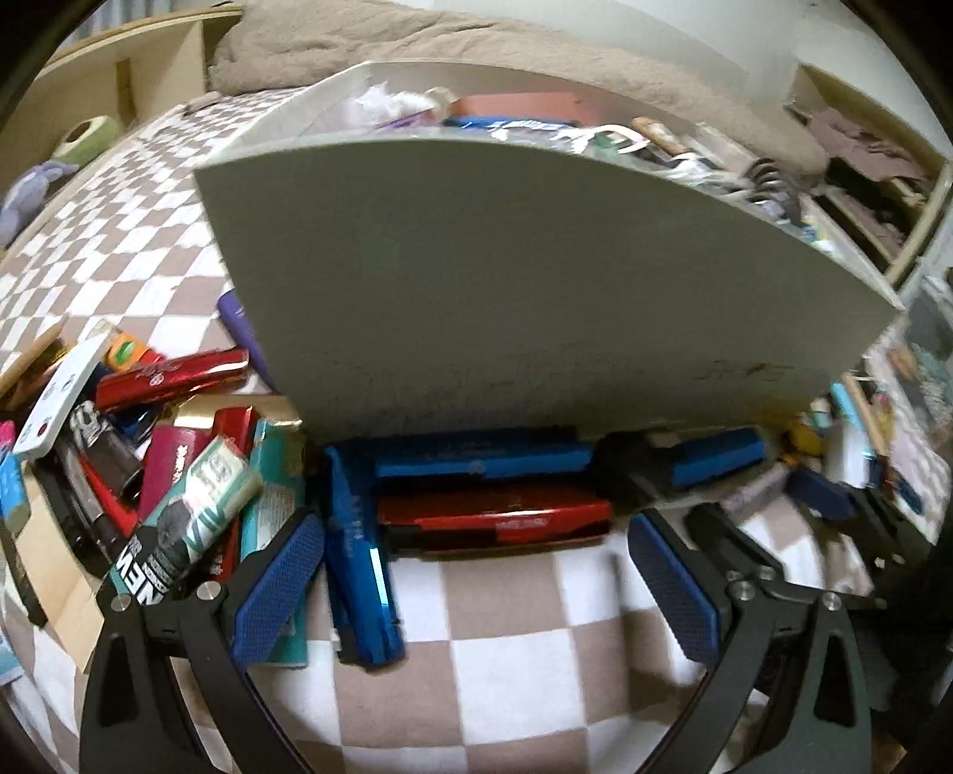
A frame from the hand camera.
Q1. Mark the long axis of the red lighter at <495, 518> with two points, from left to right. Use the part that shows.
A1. <378, 524> and <611, 504>

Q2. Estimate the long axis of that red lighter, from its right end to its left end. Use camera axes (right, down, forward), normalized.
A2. (-0.99, 0.04, -0.12)

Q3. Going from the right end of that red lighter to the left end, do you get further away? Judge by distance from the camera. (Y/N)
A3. N

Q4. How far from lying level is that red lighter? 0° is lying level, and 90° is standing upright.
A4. 3 degrees

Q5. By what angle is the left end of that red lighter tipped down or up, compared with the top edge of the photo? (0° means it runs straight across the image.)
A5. 5 degrees down

